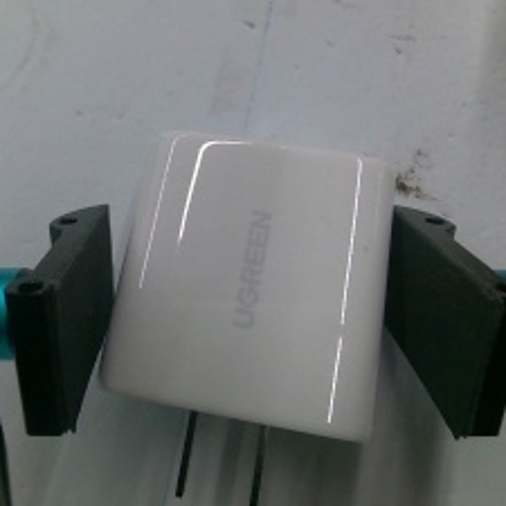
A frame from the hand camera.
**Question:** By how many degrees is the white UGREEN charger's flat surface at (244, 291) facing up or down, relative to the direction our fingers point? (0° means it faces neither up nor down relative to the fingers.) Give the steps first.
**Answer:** Normal (right, down, forward): x=0.04, y=-0.23, z=-0.97
Fingers: x=-0.10, y=-0.33, z=0.94
Result: Up by 33 deg.

